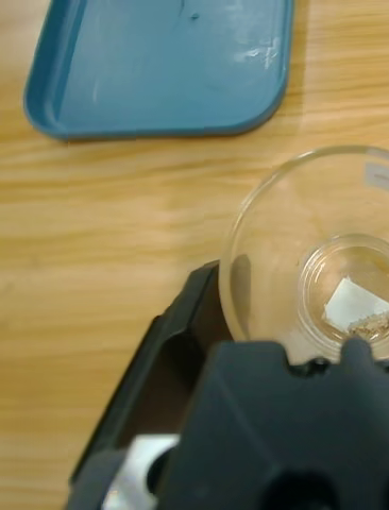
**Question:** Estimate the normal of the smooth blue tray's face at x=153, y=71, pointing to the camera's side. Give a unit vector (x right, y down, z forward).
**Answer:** x=-0.50, y=-0.21, z=-0.84

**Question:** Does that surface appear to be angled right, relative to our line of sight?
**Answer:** no

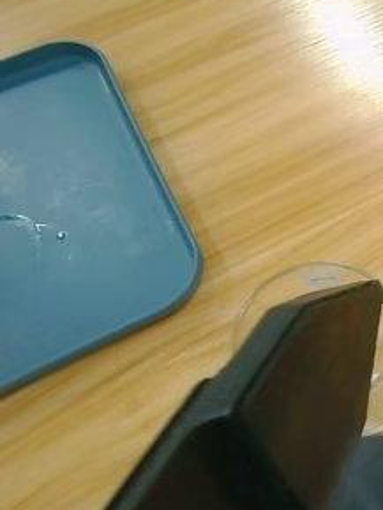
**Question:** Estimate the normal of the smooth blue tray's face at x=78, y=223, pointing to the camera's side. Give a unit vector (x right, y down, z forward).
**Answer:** x=-0.41, y=-0.46, z=-0.78

